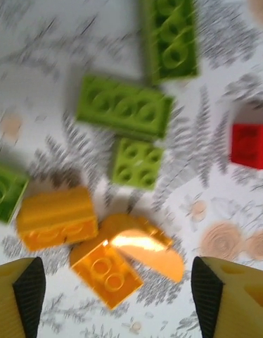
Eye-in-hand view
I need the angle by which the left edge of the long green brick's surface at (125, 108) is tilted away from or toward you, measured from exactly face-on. Toward by 15 degrees.
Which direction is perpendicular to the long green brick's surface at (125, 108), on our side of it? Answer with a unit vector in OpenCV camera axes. (0.28, 0.22, -0.93)
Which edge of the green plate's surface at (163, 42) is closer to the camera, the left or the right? Left.
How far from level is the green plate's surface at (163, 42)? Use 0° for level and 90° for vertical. 1 degree.
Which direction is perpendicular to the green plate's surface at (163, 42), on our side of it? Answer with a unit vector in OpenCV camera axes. (0.27, 0.21, -0.94)
